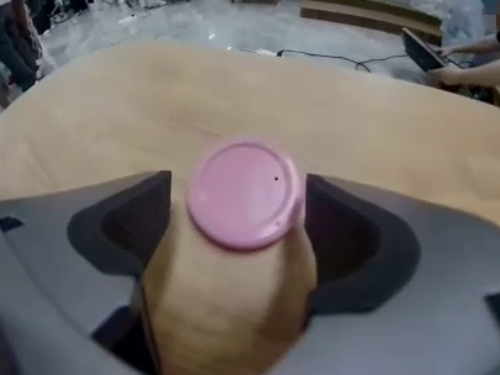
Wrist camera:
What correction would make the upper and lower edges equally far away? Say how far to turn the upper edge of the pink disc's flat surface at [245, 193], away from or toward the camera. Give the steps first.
Normal (right, down, forward): (0.00, -0.28, -0.96)
Result: Turn it 15 degrees toward the camera
